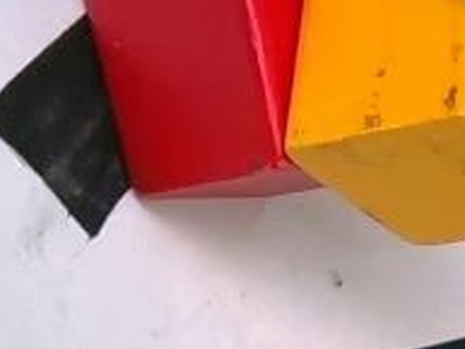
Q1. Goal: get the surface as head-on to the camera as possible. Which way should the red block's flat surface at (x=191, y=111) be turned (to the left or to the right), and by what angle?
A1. Turn it 48 degrees right

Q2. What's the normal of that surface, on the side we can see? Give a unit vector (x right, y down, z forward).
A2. (-0.73, 0.06, -0.68)

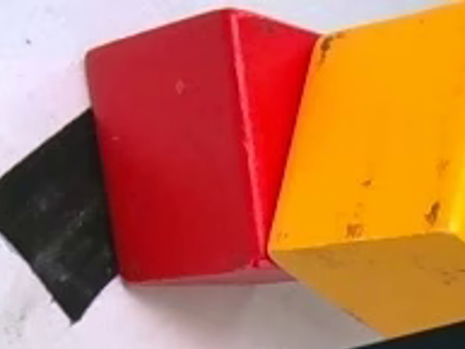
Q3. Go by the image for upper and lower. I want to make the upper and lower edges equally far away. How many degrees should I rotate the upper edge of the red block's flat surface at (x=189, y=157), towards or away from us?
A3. Turn it 3 degrees towards us

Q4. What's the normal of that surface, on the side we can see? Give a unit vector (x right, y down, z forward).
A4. (-0.74, -0.03, -0.67)

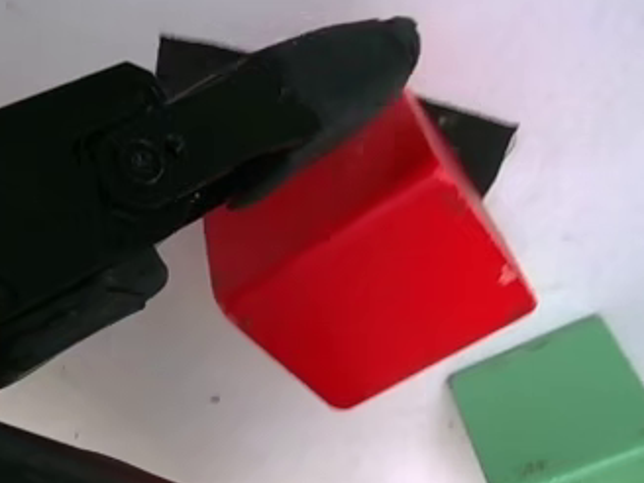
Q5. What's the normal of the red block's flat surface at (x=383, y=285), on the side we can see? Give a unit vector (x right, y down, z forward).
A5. (0.17, 0.63, -0.76)

